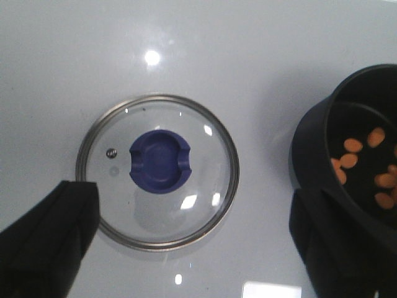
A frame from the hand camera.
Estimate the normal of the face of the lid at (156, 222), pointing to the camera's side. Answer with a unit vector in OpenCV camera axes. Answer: [0.14, -0.19, -0.97]
